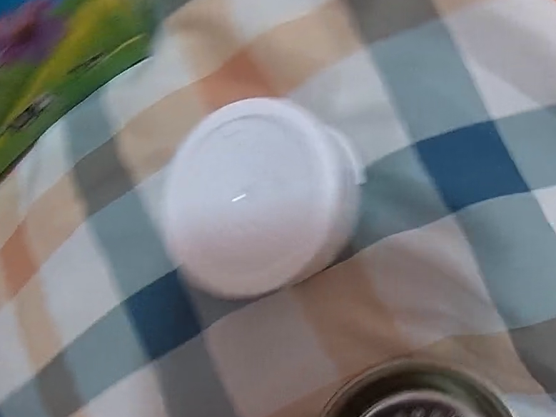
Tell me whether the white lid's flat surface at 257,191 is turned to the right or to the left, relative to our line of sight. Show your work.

Normal (right, down, forward): x=-0.36, y=-0.03, z=-0.93
Result: To the left

